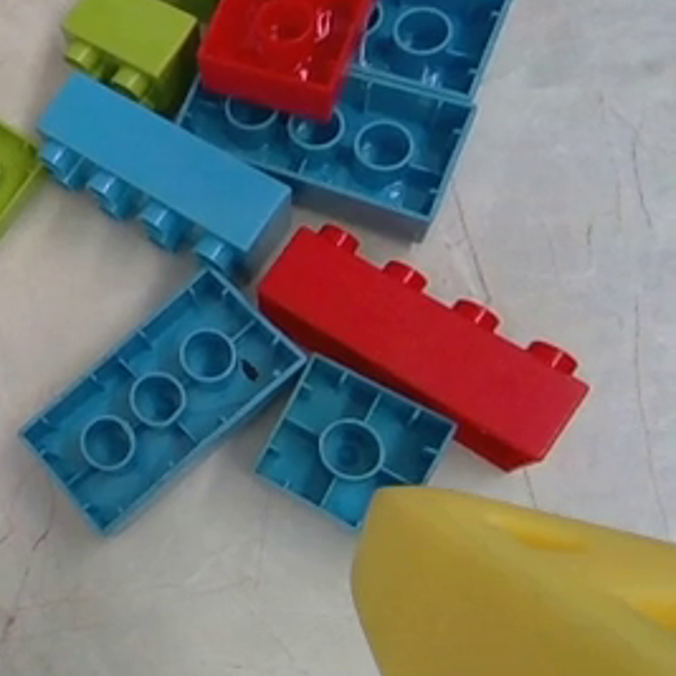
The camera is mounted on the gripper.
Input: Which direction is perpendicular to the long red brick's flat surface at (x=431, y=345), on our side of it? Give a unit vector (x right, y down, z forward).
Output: [0.04, -0.17, -0.98]
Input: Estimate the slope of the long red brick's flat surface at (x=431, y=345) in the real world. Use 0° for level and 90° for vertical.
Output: 1 deg.
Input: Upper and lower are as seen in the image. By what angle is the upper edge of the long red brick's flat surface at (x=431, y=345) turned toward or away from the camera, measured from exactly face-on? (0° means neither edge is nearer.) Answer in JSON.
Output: {"direction": "away", "degrees": 10}
